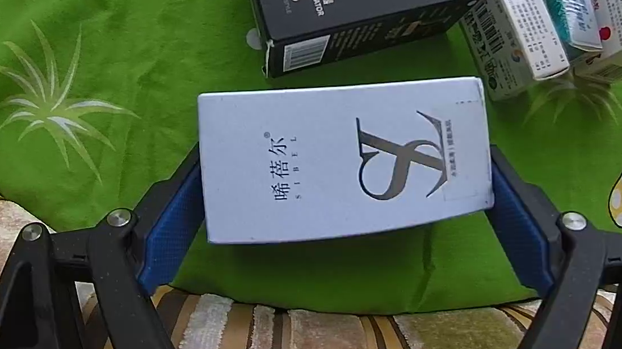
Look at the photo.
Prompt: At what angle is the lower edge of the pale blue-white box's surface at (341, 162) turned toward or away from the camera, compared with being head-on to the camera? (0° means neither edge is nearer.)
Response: Away by 2°

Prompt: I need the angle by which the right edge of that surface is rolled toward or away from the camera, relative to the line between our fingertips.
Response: Away by 7°

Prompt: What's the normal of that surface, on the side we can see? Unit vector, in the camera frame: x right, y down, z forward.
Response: [0.04, 0.07, -1.00]

